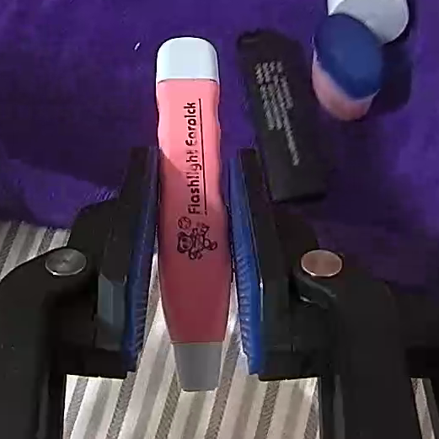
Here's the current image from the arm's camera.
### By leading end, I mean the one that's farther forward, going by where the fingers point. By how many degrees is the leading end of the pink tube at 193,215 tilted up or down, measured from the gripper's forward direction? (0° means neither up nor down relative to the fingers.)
up by 44°

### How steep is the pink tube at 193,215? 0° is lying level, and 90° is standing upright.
11°

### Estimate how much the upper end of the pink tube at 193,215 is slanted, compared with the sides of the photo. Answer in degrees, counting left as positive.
2

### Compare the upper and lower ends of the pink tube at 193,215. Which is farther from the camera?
the upper end

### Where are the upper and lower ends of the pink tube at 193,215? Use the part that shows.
186,37 and 201,390

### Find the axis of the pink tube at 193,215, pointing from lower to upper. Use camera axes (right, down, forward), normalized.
x=-0.06, y=-0.98, z=0.17

